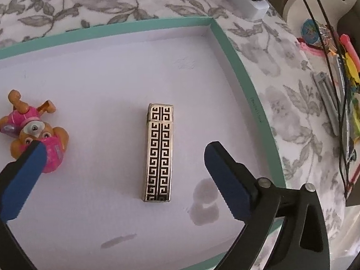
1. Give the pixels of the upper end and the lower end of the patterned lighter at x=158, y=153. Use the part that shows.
x=160, y=103 and x=155, y=202
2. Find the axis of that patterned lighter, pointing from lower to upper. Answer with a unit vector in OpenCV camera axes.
(-0.02, -0.97, 0.23)
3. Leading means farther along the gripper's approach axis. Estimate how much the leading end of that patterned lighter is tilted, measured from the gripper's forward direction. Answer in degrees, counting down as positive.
-48
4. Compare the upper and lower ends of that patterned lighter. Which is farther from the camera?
upper
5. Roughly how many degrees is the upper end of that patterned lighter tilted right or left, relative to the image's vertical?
right by 3°
